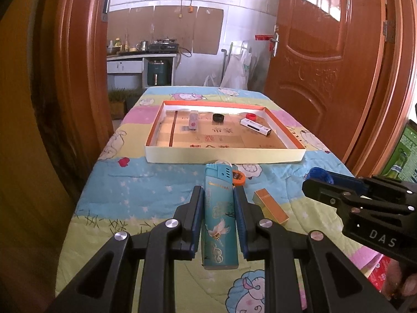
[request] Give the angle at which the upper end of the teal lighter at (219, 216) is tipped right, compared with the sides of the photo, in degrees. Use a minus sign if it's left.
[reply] -1
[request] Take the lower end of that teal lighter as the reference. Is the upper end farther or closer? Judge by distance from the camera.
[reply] farther
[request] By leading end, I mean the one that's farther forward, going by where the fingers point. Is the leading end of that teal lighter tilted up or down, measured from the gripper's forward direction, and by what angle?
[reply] up by 35°
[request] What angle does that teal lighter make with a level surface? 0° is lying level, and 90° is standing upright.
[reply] 17°
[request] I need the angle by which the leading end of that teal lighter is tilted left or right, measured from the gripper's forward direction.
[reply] 0°
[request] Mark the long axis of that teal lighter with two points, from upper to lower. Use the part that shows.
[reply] (218, 162) and (220, 269)
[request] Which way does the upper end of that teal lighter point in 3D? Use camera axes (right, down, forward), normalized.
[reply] (0.03, -0.80, 0.59)
